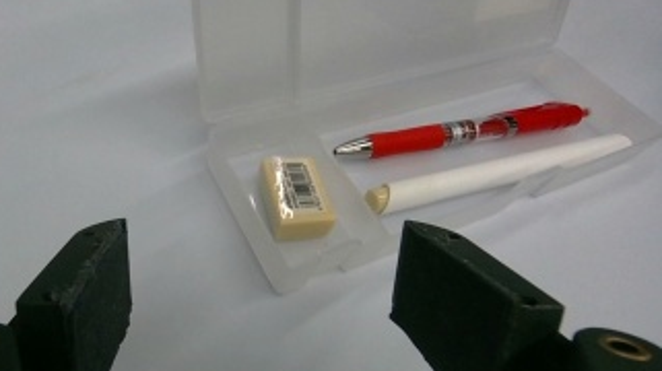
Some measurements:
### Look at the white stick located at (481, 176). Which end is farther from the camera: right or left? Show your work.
Ends: right (629, 140); left (367, 203)
Axis, left to right (right, down, forward): x=0.87, y=-0.19, z=0.46
Result: Right.

